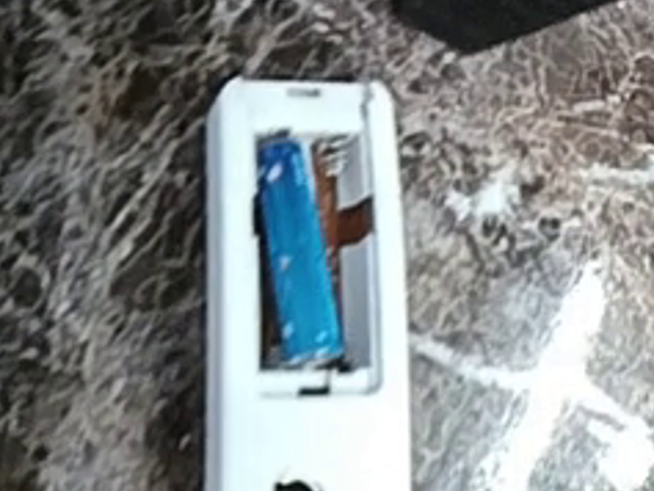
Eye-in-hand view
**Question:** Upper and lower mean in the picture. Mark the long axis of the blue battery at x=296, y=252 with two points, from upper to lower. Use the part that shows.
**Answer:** x=275, y=139 and x=315, y=365

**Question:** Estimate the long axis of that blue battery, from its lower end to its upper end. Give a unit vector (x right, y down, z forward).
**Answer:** (-0.19, -0.95, 0.24)

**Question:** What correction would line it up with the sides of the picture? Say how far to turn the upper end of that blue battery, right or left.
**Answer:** turn it 10 deg right

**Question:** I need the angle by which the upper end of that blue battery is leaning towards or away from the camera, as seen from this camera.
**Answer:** 14 deg away

